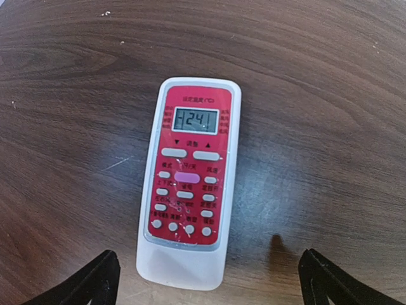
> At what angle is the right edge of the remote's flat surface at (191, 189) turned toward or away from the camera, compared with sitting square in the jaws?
3 degrees toward
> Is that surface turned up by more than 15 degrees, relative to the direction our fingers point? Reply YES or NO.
YES
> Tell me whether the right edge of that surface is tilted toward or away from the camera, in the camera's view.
Toward
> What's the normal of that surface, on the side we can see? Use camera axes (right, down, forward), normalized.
x=-0.09, y=-0.19, z=-0.98
